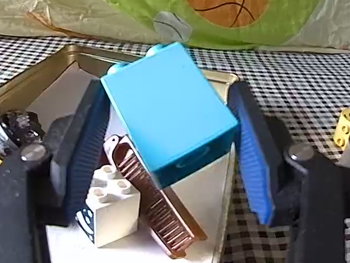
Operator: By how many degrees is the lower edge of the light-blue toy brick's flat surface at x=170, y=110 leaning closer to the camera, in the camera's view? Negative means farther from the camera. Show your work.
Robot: Normal (right, down, forward): x=-0.04, y=-0.35, z=-0.93
Result: 24
